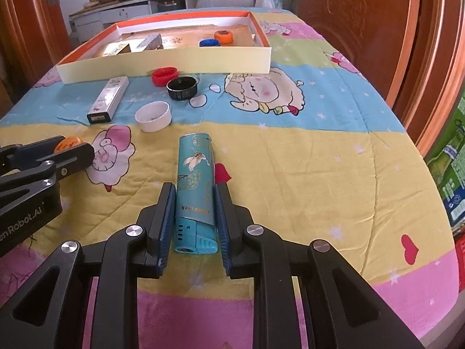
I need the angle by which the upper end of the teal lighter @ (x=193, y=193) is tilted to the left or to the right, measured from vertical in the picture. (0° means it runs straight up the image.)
To the right by 1 degree
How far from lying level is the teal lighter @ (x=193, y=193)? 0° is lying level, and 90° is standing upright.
2 degrees
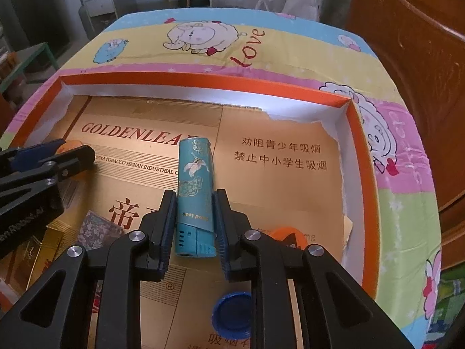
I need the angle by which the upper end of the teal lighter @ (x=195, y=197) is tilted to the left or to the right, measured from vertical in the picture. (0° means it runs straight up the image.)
0 degrees
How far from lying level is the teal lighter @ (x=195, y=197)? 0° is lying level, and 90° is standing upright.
4 degrees
